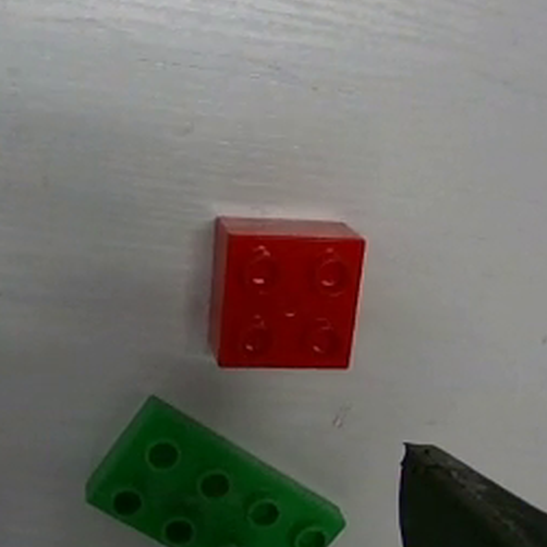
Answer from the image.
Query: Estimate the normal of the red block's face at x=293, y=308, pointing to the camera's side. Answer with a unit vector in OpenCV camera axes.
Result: [0.19, 0.27, -0.94]
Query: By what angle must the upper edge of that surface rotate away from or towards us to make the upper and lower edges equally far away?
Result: Turn it away from us by 18 degrees.
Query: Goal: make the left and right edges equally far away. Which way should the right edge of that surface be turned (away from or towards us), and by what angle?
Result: Turn it towards us by 13 degrees.
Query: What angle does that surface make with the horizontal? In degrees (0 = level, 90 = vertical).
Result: 1 degree.
